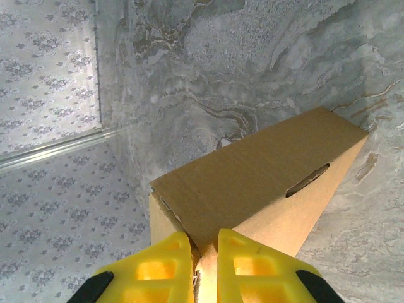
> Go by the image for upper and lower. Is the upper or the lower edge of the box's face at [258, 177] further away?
the upper edge
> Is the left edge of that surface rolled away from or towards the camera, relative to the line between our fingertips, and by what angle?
towards the camera by 7°
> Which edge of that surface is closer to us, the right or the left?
the left edge
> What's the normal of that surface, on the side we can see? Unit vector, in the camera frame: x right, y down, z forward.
x=0.11, y=-0.75, z=-0.65
